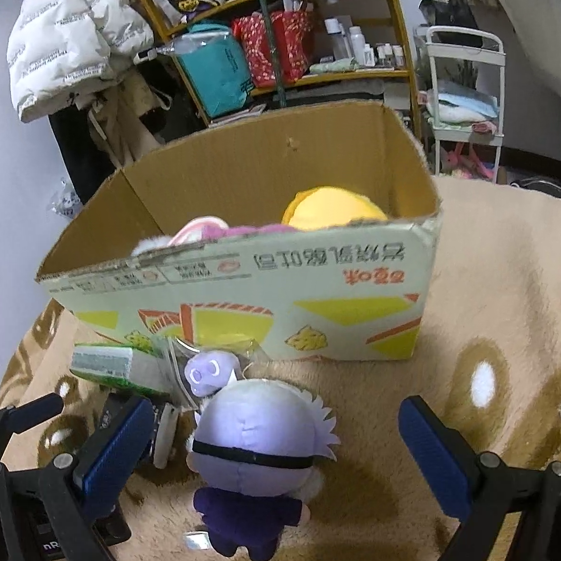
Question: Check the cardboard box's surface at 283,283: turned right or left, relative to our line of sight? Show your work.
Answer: Normal (right, down, forward): x=-0.12, y=0.78, z=-0.61
Result: left

